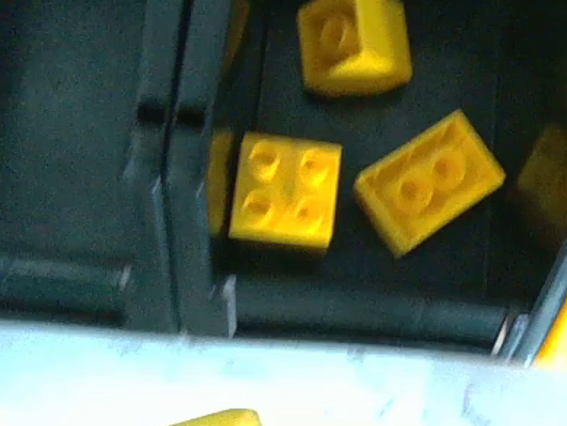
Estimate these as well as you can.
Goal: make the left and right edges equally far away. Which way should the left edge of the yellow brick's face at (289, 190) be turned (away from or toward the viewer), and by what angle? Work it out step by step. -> Normal (right, down, forward): (-0.02, -0.19, -0.98)
Result: turn it 1 deg toward the viewer
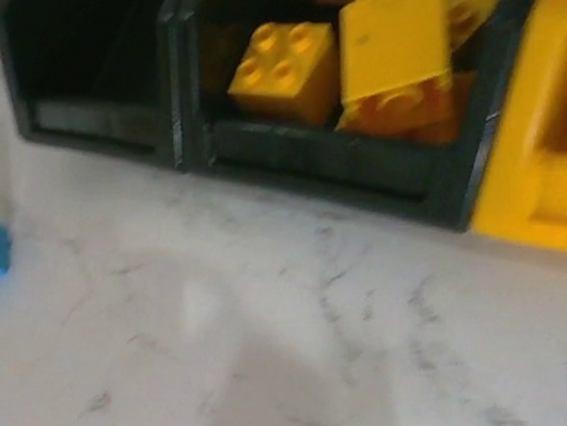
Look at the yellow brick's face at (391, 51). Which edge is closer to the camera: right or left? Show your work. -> Normal (right, down, forward): (-0.36, -0.38, -0.85)
Result: the right edge
